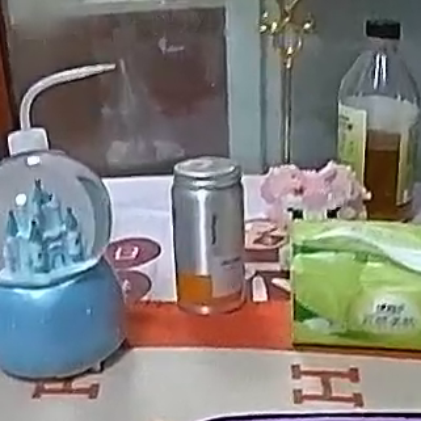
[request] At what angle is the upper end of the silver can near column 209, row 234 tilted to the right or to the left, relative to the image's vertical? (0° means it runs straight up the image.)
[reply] left by 3 deg
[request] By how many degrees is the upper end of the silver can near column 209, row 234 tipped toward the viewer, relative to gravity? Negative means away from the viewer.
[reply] -7
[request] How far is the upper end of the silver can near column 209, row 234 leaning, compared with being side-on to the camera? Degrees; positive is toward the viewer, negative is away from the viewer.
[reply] 17
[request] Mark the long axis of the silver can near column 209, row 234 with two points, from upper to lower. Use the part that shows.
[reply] column 205, row 156 and column 213, row 312
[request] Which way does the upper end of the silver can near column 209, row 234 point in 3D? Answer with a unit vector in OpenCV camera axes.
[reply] [-0.05, -0.96, -0.27]
